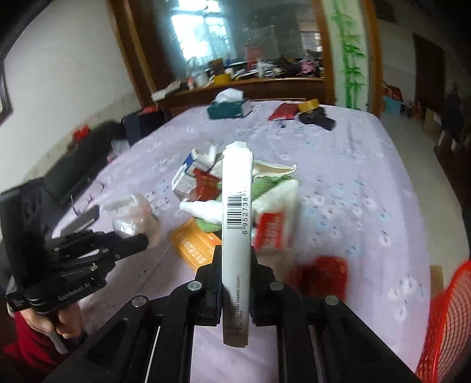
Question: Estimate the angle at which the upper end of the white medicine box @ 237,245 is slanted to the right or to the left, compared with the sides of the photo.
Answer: 0 degrees

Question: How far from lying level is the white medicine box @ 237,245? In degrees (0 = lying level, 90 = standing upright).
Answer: 43 degrees

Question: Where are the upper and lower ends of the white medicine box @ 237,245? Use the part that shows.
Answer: 236,141 and 237,348

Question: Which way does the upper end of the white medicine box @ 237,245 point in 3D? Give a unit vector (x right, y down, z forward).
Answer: (-0.01, -1.00, 0.08)

